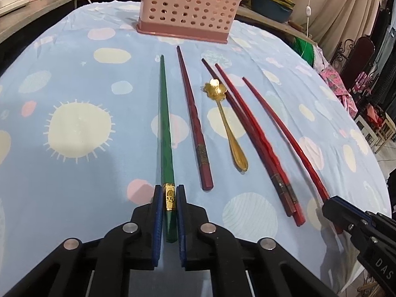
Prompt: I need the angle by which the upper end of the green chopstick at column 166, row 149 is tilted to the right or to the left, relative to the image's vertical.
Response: 3° left

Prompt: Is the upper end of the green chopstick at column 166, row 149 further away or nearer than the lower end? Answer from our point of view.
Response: Further away

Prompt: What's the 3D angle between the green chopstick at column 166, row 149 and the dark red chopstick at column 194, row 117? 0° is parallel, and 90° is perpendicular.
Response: 4°

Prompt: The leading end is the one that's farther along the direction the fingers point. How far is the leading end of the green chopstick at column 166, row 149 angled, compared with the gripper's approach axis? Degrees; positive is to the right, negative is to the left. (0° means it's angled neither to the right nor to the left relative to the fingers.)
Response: -3

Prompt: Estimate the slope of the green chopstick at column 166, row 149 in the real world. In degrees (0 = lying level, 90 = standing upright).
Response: 4°

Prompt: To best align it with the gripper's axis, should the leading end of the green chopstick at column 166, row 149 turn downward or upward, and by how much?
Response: Turn it 33° down

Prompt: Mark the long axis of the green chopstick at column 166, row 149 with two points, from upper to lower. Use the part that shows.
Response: column 161, row 55 and column 171, row 242

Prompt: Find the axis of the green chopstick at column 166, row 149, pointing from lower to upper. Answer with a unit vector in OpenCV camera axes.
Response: x=-0.15, y=-0.77, z=0.62

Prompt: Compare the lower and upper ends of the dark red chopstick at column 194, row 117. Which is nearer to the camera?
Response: Lower

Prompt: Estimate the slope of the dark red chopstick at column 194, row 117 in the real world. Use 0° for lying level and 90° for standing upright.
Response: 0°

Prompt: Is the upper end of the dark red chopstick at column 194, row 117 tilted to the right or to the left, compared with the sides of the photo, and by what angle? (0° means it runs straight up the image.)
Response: 12° left

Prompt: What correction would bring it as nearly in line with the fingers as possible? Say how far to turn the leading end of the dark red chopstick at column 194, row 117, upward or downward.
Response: Turn it 36° down

